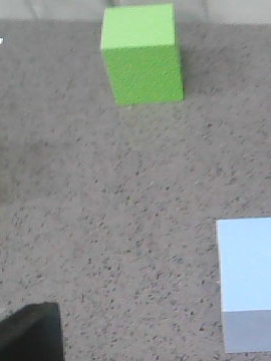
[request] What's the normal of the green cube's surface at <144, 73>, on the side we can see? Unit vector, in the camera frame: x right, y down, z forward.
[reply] (-0.03, 0.77, -0.64)
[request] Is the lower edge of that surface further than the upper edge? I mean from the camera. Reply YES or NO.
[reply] YES
